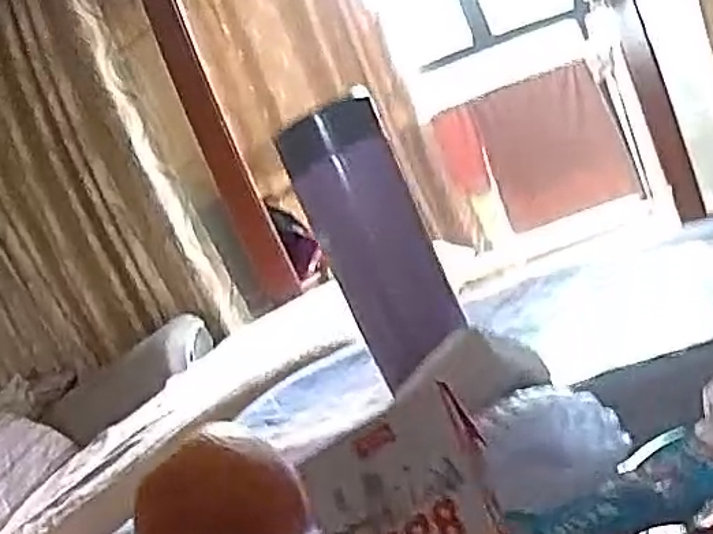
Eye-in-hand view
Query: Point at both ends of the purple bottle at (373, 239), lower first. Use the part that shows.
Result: (432, 371) and (319, 107)
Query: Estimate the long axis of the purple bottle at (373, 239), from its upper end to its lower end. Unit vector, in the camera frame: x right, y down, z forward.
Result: x=0.43, y=0.90, z=0.03
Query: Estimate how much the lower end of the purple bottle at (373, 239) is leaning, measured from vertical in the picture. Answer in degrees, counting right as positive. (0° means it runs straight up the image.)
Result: 23
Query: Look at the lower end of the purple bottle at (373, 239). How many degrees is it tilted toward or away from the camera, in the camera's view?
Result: Away by 1 degree
